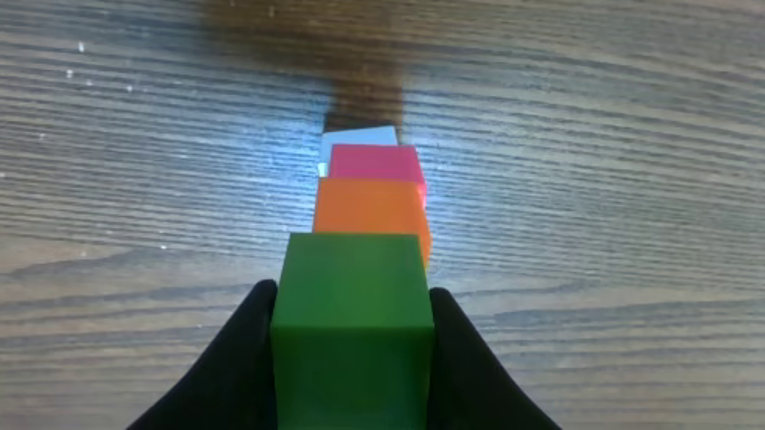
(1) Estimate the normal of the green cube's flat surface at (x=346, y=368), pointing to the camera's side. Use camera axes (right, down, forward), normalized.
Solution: (0.07, 0.42, -0.90)
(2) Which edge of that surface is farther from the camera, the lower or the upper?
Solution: lower
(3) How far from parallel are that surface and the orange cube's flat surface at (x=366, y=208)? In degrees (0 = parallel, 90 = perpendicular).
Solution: 75 degrees
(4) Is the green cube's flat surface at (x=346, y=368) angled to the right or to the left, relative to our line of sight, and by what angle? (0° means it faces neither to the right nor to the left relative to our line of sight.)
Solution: 0 degrees
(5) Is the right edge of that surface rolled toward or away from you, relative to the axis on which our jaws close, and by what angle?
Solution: 1 degree away
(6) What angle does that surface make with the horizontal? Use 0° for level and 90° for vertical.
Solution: 5 degrees
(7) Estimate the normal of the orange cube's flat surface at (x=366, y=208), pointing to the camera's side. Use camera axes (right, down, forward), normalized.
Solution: (0.06, -0.77, -0.64)
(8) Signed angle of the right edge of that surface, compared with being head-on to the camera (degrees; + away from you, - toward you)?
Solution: 3
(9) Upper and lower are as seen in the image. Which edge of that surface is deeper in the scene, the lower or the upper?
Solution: upper
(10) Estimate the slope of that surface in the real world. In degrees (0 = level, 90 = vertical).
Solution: 80 degrees
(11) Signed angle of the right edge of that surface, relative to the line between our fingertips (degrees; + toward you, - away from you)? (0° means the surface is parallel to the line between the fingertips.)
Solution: 0
